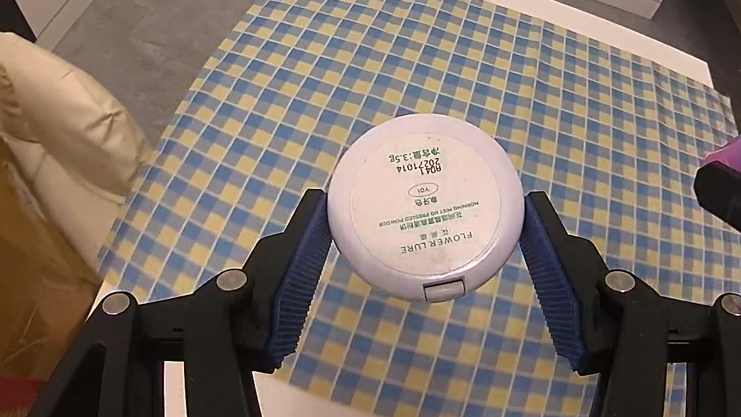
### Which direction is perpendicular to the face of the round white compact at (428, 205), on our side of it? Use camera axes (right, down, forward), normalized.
x=-0.12, y=-0.25, z=-0.96

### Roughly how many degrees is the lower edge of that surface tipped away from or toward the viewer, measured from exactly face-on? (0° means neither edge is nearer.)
toward by 15 deg

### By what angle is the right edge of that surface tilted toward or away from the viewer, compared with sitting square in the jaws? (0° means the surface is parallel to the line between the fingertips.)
toward by 1 deg

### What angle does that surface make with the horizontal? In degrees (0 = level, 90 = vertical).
11 deg

